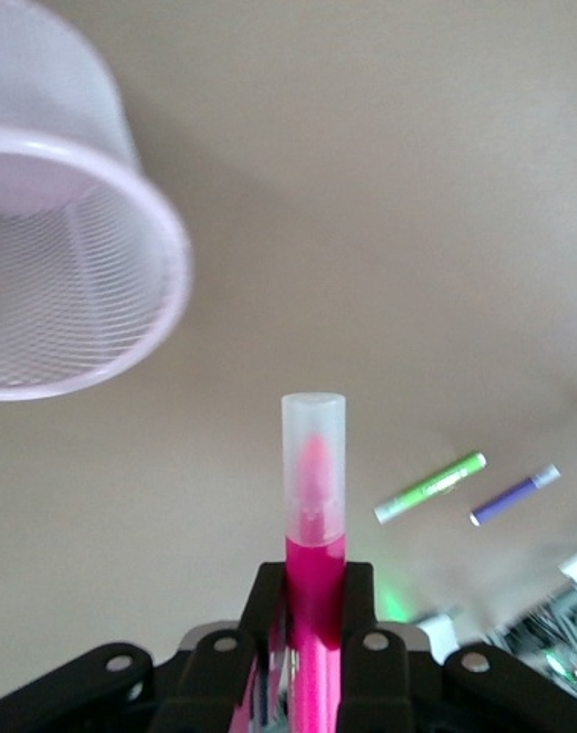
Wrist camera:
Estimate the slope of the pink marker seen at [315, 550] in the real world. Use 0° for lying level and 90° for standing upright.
43 degrees.
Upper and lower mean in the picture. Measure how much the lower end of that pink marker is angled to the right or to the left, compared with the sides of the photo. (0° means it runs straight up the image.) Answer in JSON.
{"direction": "none", "degrees": 0}
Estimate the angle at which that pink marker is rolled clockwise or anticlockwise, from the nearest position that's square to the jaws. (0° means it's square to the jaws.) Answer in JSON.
{"direction": "clockwise", "degrees": 1}
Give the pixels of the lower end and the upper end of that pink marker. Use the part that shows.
[316, 732] and [314, 393]
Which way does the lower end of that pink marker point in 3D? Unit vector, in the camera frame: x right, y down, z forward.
[0.01, 1.00, 0.07]
